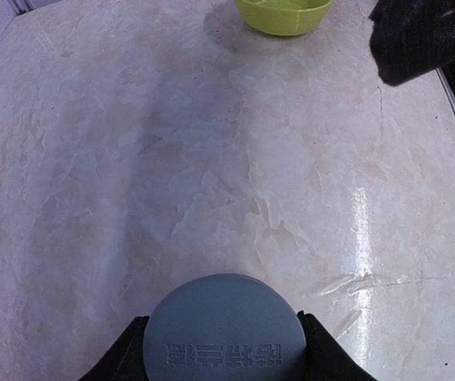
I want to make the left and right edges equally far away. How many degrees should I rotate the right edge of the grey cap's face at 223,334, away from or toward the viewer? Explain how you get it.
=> Normal (right, down, forward): x=-0.02, y=-0.35, z=-0.94
Result: Turn it away from the viewer by 2 degrees
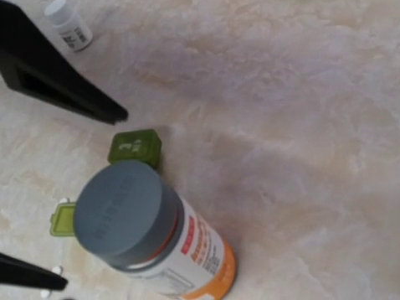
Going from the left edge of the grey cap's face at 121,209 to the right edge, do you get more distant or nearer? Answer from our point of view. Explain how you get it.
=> Normal (right, down, forward): x=-0.38, y=-0.51, z=-0.77
Result: Nearer
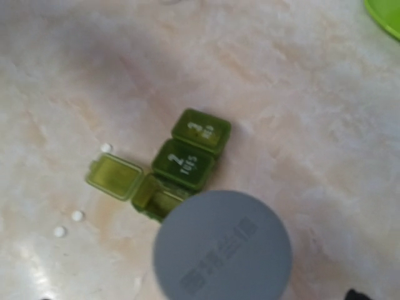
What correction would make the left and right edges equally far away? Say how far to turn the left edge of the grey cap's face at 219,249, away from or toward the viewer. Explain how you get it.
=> Normal (right, down, forward): x=-0.10, y=-0.48, z=-0.87
Result: Turn it toward the viewer by 2 degrees
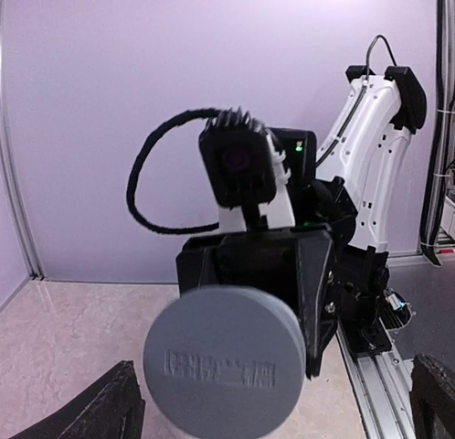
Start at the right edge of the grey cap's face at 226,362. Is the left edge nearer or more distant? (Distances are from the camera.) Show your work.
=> Normal (right, down, forward): x=-0.22, y=-0.23, z=-0.95
Result: More distant
